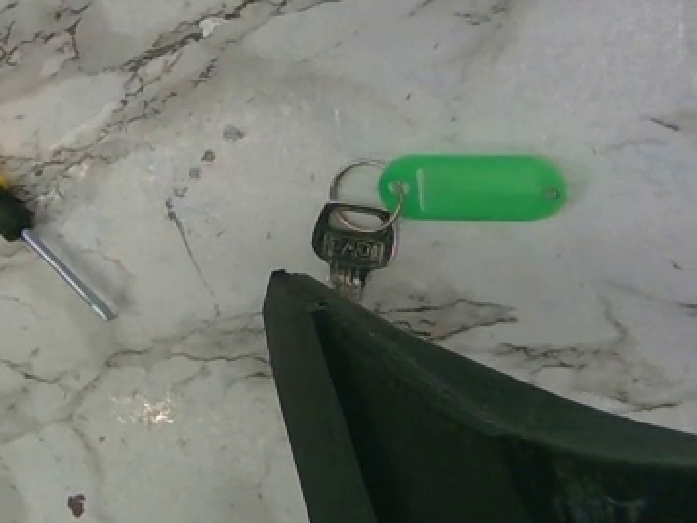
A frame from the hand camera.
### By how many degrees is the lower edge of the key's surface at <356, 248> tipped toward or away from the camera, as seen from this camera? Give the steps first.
Normal (right, down, forward): (-0.12, 0.15, -0.98)
Result: Away by 8°.

